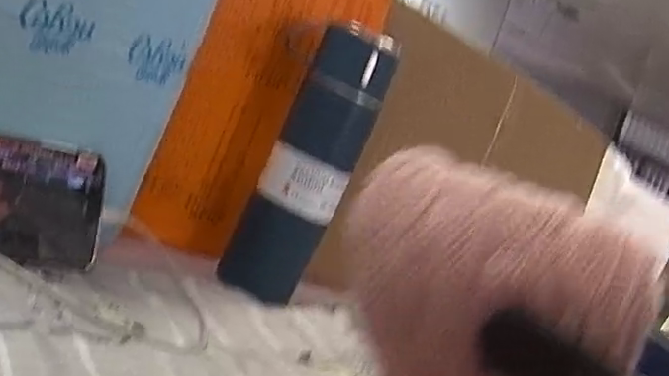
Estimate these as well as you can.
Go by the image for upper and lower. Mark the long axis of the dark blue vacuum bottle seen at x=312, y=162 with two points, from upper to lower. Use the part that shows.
x=369, y=28 and x=248, y=294
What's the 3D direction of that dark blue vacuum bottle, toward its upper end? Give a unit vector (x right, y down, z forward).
(0.44, -0.90, -0.10)
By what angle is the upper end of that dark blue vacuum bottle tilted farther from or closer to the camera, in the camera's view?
5 degrees closer.
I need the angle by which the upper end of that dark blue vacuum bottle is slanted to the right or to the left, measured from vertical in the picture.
24 degrees right.
